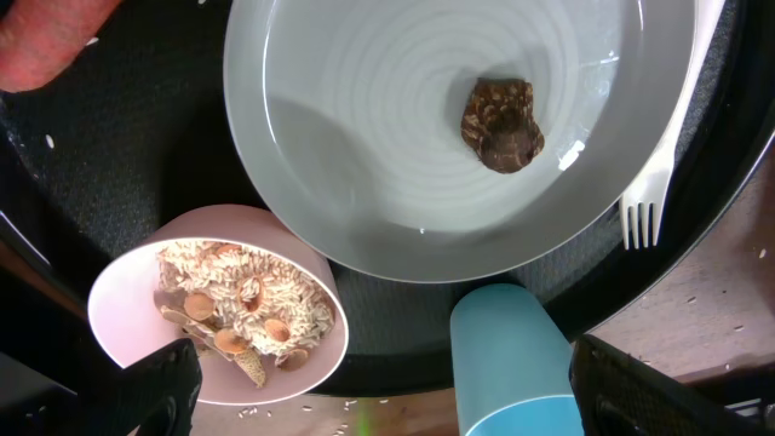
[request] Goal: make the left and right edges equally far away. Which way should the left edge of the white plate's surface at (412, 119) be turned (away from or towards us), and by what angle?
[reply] turn it away from us by 7°
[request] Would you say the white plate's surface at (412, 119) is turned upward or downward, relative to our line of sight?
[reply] down
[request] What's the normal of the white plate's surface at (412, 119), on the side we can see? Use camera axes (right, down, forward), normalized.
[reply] x=0.06, y=0.57, z=-0.82
